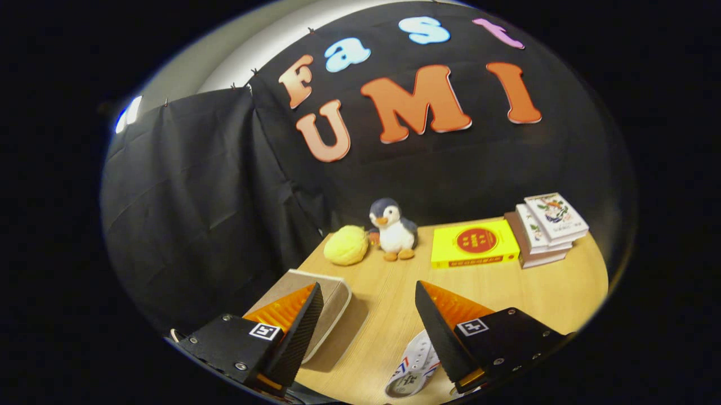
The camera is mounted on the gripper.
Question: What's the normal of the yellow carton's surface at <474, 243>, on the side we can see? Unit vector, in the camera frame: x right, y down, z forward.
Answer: x=-0.36, y=-0.85, z=-0.38

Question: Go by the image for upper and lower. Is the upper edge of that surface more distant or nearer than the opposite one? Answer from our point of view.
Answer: more distant

